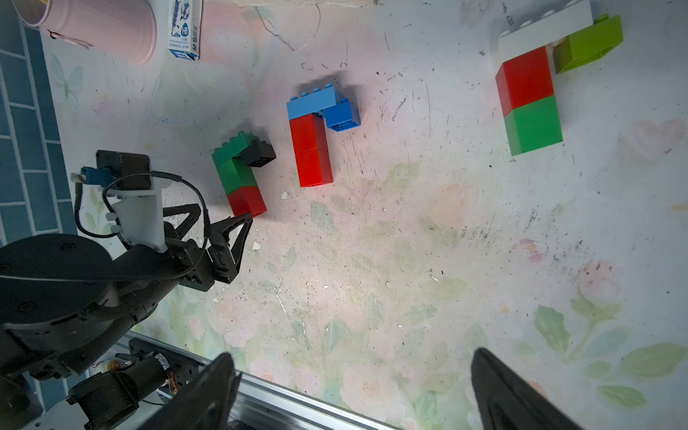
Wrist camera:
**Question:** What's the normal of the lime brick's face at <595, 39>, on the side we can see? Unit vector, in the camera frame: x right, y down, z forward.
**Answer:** x=-0.35, y=0.13, z=-0.93

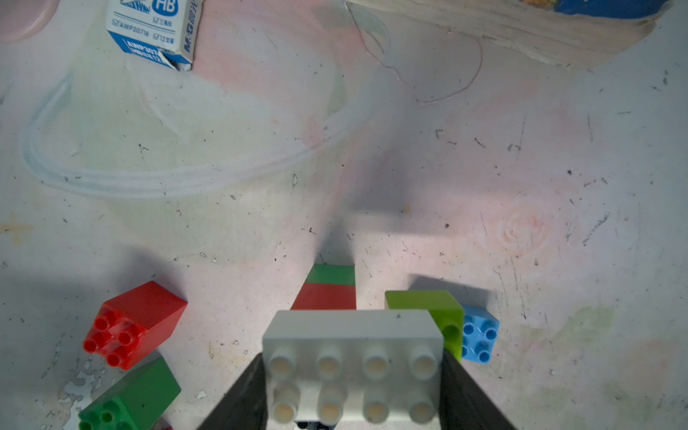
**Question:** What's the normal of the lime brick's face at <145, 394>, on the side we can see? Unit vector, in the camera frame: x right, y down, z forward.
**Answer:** x=0.91, y=-0.42, z=-0.06

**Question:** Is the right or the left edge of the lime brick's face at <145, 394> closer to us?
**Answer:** Left

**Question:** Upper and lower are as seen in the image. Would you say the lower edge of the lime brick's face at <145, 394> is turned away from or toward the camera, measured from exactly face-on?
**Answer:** Toward

